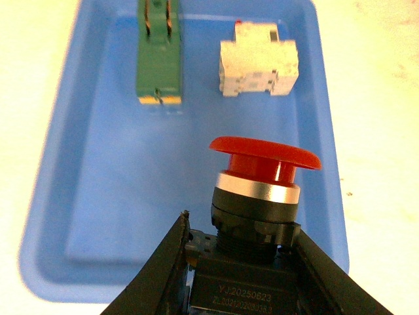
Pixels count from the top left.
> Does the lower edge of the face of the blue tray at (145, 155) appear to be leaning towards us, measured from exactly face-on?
Yes
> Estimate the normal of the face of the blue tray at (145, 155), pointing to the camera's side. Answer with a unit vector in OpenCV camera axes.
(0.06, -0.35, -0.94)
